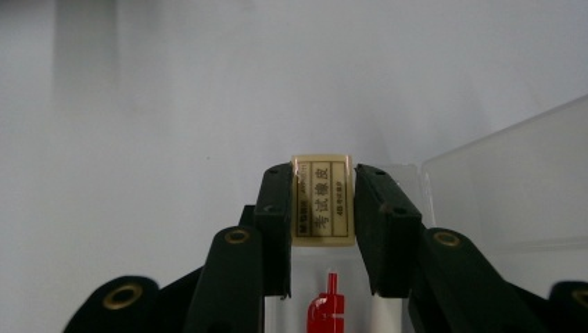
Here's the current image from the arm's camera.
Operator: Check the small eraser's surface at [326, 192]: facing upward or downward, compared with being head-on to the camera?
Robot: Upward.
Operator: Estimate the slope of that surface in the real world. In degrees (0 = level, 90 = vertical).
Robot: 9°.
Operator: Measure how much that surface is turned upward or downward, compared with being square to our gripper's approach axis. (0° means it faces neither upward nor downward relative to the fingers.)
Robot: Upward by 32°.
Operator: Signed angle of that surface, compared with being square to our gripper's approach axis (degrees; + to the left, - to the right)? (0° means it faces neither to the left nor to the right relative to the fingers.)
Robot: 8
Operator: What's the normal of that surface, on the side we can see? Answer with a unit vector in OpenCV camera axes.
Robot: [-0.10, -0.24, -0.96]
